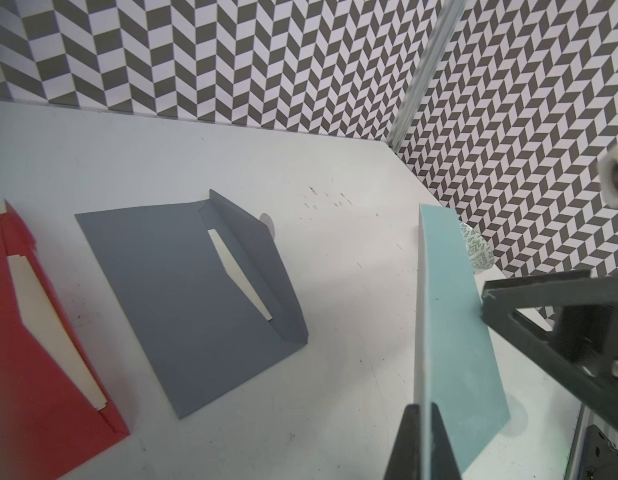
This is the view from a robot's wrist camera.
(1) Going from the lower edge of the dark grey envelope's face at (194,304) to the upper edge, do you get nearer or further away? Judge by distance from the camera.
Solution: Further away.
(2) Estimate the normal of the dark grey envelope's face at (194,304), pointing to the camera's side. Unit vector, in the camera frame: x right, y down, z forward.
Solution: [0.22, -0.68, -0.70]
